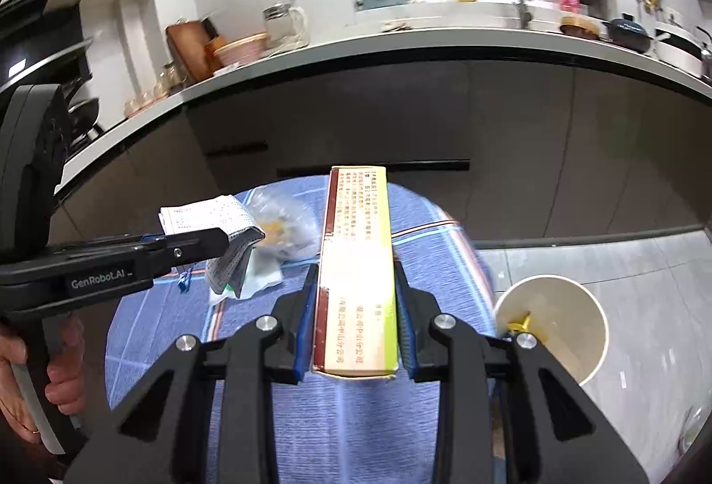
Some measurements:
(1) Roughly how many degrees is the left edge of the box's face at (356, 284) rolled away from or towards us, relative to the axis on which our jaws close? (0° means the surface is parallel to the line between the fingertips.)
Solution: away from us by 3 deg
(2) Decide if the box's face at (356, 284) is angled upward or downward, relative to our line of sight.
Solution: upward
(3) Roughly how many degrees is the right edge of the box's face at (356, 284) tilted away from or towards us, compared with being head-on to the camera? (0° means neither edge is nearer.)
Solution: towards us by 4 deg
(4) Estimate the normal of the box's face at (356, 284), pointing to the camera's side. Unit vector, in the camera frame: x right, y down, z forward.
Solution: (-0.06, -0.55, -0.83)
